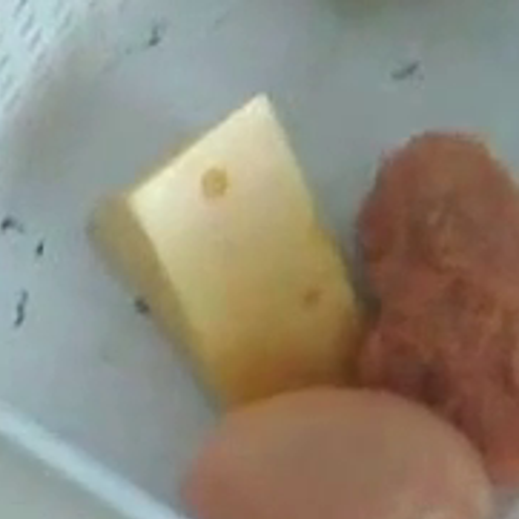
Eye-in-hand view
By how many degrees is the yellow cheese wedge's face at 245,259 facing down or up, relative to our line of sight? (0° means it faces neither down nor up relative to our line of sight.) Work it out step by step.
Normal (right, down, forward): x=0.39, y=0.16, z=-0.91
Result: 10° down
